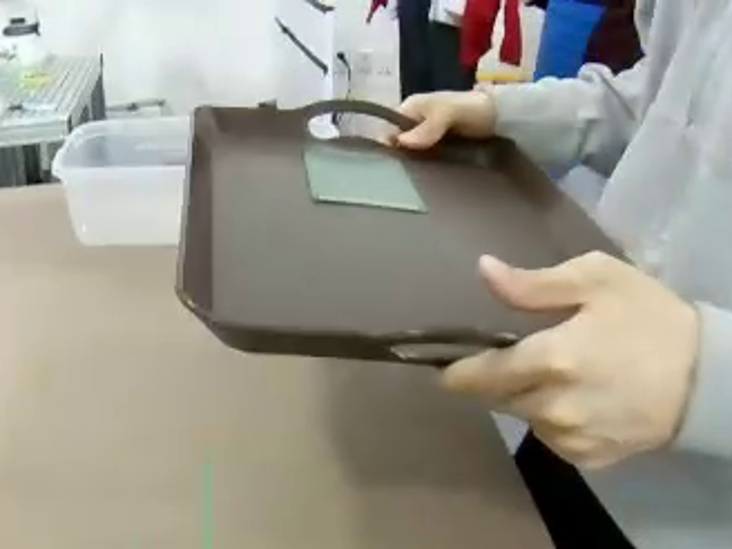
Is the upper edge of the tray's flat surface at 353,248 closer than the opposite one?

no

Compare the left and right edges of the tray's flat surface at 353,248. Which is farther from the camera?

the right edge

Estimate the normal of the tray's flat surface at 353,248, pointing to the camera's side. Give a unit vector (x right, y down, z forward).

x=0.15, y=-0.88, z=-0.46

